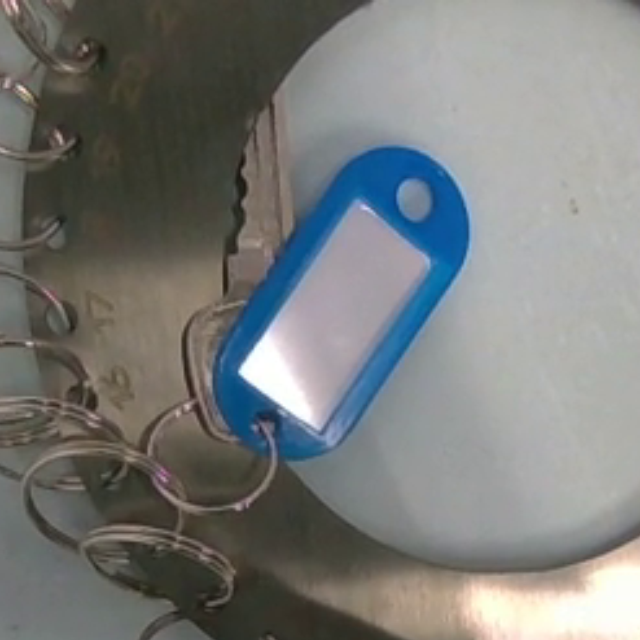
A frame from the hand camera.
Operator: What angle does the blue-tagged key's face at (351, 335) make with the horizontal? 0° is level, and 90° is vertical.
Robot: 3°
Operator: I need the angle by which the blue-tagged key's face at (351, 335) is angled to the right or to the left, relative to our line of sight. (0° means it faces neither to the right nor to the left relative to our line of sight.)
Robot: 7° right
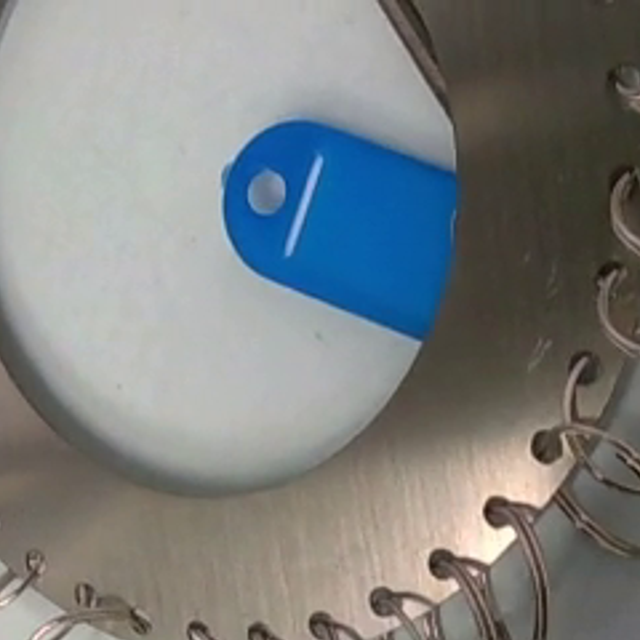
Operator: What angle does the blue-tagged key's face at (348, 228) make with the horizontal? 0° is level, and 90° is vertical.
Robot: 6°
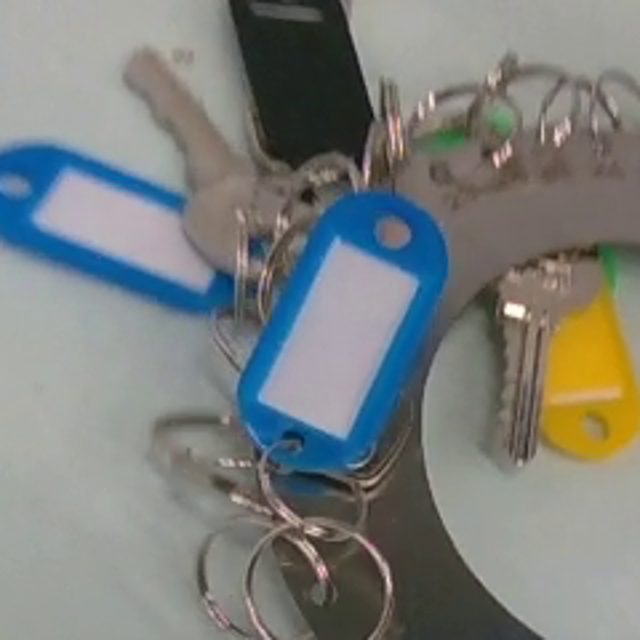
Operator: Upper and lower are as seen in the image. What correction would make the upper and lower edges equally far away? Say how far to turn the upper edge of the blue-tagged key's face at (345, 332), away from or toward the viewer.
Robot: turn it 29° toward the viewer
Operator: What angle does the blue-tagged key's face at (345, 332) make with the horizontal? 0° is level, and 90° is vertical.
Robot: 3°
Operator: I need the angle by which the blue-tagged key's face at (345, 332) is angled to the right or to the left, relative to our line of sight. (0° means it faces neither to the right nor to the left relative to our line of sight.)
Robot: 4° right
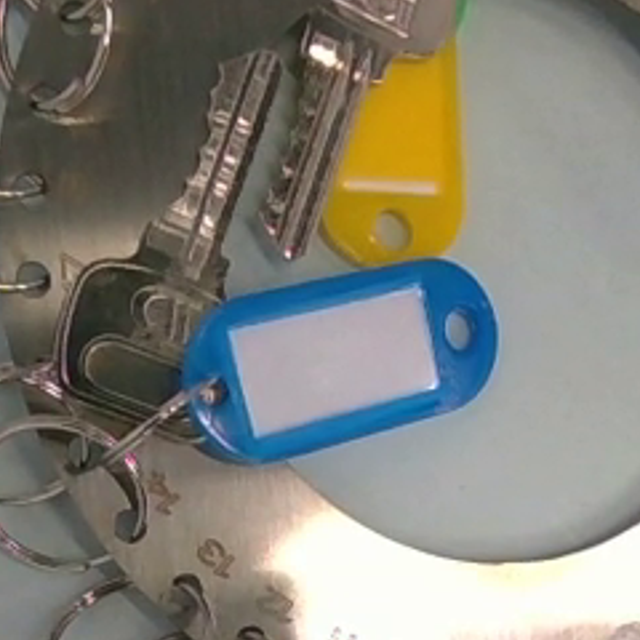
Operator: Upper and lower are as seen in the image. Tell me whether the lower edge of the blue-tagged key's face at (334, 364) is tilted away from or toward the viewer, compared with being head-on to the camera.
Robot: toward
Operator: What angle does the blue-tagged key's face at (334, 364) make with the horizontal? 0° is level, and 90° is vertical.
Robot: 1°
